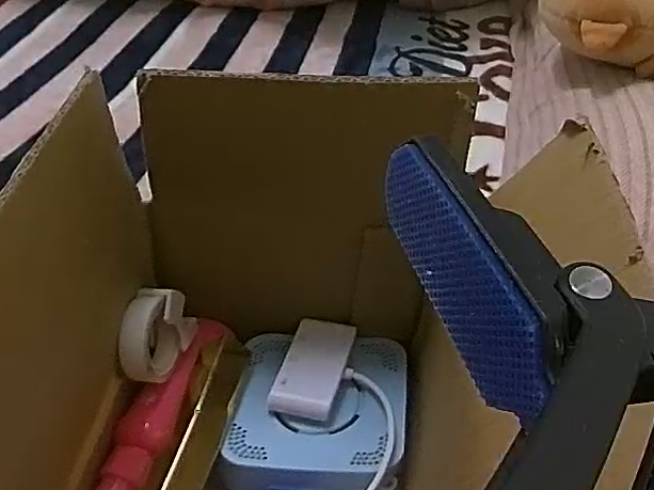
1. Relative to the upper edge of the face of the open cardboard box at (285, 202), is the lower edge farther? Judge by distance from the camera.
yes
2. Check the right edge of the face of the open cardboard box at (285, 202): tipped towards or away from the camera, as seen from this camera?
towards the camera
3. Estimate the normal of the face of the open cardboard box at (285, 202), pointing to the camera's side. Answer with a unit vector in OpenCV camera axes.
(-0.08, 0.70, -0.71)
